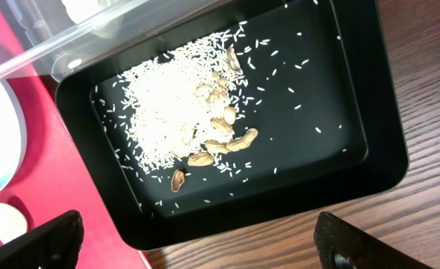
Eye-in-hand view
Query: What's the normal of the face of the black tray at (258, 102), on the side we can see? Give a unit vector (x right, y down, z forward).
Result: [-0.04, 0.24, -0.97]
